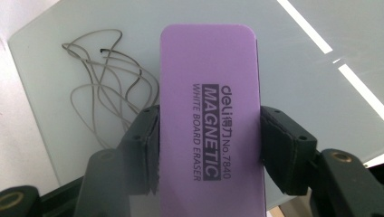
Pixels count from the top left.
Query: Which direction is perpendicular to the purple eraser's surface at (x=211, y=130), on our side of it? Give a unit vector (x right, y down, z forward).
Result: [0.01, -0.13, -0.99]
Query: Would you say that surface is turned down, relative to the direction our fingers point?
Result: Nope.
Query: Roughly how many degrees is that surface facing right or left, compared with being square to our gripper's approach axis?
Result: 0°.
